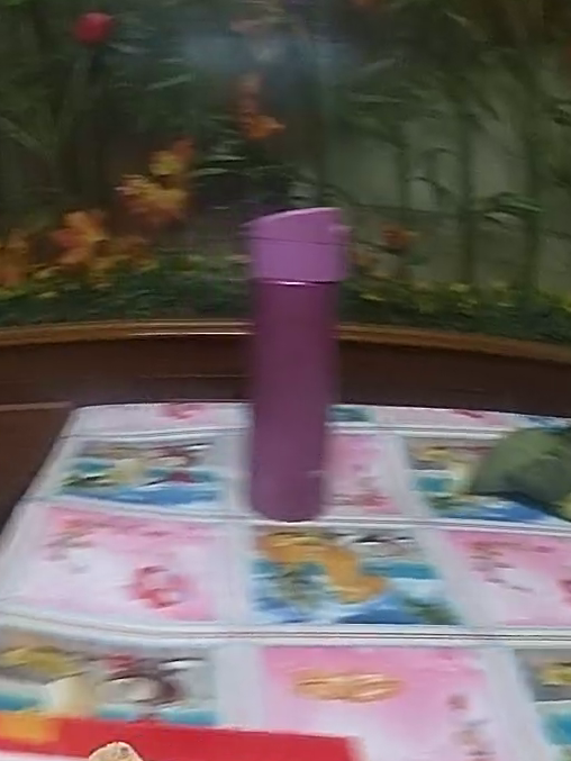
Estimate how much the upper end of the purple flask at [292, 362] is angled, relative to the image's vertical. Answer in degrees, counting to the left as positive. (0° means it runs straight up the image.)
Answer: -2
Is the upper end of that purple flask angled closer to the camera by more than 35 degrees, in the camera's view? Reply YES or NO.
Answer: NO
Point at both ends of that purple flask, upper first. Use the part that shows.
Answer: [295, 205] and [283, 521]
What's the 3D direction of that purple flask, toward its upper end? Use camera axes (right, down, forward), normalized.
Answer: (0.05, -0.96, -0.26)
